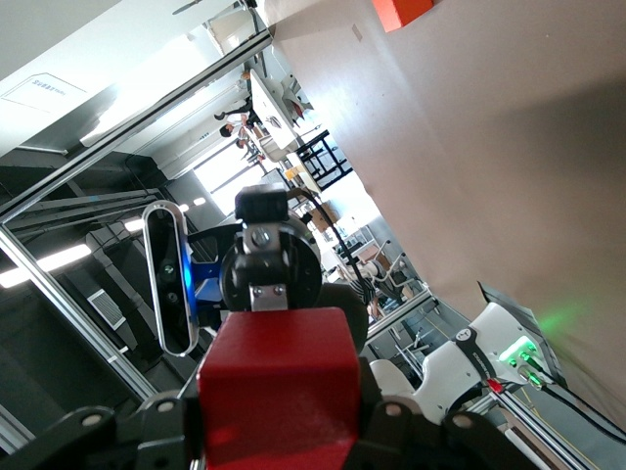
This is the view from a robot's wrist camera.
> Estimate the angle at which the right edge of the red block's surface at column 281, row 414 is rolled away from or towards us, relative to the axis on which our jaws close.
0°.
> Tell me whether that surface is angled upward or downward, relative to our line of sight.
Down.
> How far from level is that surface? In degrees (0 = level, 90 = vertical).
85°.
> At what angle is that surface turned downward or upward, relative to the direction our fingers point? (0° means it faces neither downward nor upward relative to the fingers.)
Down by 2°.
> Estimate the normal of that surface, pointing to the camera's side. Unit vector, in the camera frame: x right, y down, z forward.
(0.01, 0.14, -0.99)
